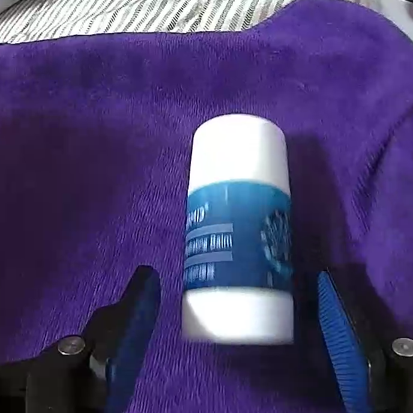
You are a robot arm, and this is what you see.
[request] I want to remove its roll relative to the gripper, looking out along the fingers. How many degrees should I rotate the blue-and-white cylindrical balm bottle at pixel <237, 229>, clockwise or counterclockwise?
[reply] 0°
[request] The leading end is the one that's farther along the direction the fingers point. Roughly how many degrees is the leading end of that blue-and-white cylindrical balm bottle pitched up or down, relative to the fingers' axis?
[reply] 49° up
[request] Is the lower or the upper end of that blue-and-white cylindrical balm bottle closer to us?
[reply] lower
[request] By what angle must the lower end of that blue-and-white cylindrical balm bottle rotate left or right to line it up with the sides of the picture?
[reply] 0°
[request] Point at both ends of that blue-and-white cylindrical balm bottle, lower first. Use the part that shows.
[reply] <236, 343> and <238, 114>
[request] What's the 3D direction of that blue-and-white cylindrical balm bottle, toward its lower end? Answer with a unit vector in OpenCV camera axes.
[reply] x=-0.04, y=0.92, z=-0.38
